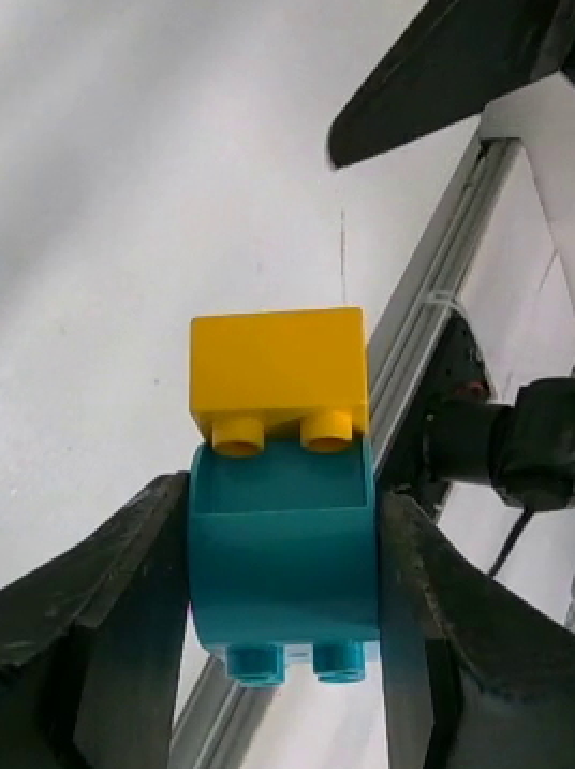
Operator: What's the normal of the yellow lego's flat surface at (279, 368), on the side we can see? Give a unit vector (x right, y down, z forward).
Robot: [-0.09, -0.42, -0.90]
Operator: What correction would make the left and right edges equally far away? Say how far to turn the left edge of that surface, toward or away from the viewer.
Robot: Turn it 6° toward the viewer
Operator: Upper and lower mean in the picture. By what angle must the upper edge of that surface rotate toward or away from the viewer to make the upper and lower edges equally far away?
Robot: Turn it 26° toward the viewer
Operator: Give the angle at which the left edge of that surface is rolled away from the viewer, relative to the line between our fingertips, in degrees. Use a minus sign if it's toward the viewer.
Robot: 3
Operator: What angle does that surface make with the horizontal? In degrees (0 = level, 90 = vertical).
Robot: 63°
